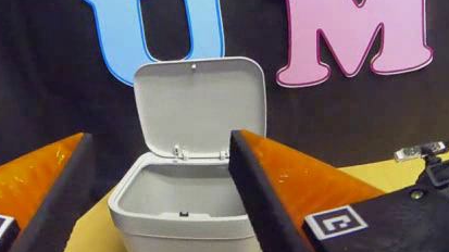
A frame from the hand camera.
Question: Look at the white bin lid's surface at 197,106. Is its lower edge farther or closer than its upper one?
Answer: Farther.

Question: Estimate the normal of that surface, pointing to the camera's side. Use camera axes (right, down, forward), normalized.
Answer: [-0.04, 0.54, -0.84]

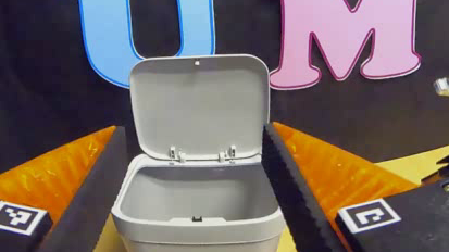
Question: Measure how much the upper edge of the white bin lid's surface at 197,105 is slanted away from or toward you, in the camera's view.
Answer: 28 degrees toward me.

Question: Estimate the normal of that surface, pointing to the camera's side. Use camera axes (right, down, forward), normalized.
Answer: [0.05, 0.53, -0.85]

